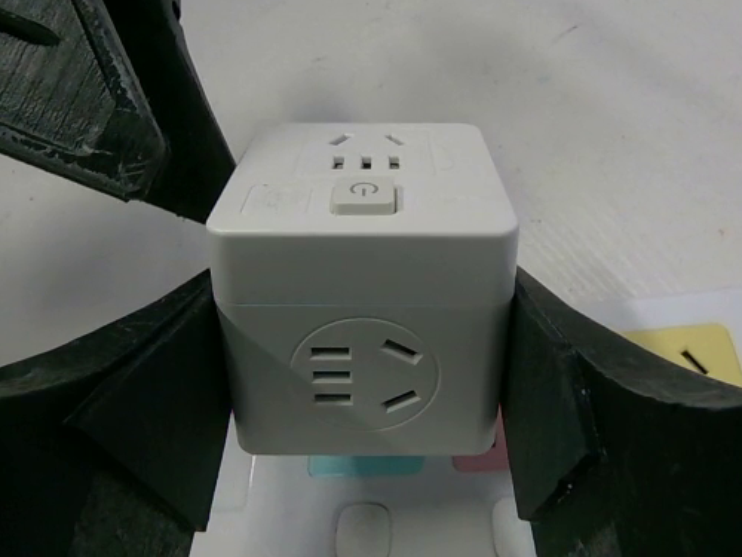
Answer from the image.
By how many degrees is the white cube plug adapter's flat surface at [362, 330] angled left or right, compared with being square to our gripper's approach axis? 0 degrees
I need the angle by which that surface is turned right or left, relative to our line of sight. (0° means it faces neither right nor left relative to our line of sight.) left by 3 degrees
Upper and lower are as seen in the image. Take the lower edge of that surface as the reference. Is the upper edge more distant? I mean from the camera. no
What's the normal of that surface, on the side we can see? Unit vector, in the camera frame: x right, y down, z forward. (-0.04, 0.53, -0.85)
